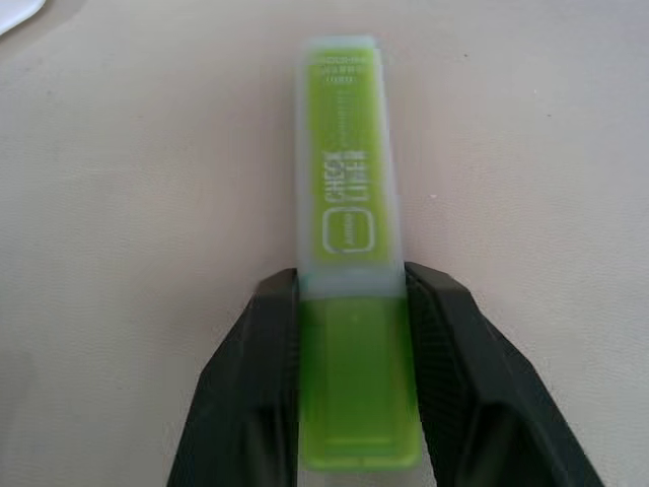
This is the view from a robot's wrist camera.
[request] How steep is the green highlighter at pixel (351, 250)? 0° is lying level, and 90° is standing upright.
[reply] 4 degrees
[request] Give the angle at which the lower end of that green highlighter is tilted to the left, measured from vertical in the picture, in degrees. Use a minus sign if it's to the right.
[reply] -4
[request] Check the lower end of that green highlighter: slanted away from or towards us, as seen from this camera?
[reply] Towards us
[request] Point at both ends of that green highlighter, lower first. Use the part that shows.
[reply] (366, 470) and (335, 36)
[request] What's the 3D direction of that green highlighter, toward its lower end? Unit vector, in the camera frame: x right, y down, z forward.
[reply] x=0.05, y=0.95, z=-0.31
